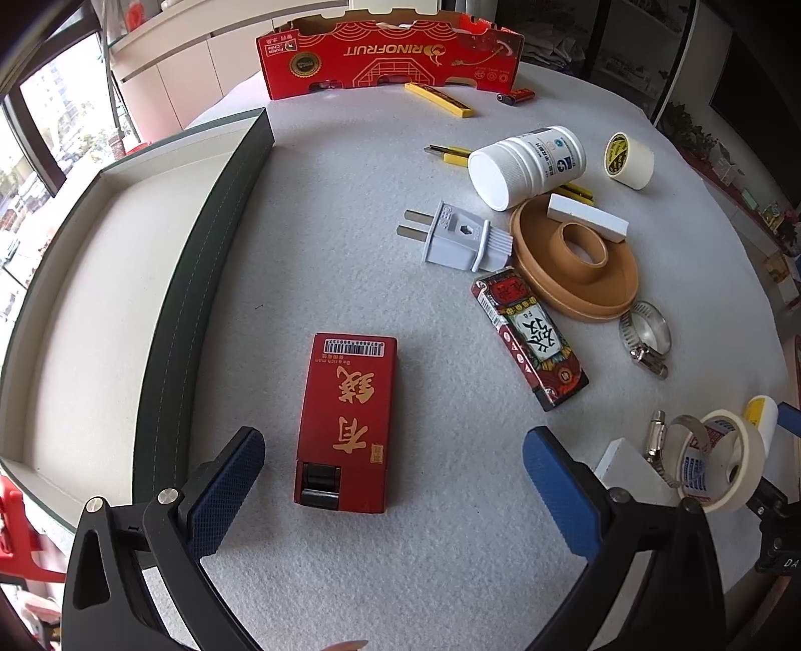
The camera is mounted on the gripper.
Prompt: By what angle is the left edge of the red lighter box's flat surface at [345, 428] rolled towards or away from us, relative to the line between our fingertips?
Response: 1 degree away

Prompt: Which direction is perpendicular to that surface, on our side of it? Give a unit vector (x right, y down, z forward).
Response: [0.02, -0.44, -0.90]

